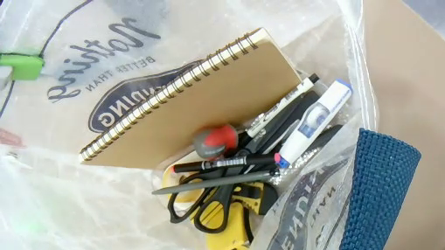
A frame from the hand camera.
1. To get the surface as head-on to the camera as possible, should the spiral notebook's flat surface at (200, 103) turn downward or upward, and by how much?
turn it 60° up
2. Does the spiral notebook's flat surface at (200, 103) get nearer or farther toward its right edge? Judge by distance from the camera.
farther
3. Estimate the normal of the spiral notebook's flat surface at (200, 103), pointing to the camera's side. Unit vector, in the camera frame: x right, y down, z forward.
x=0.30, y=0.86, z=-0.41
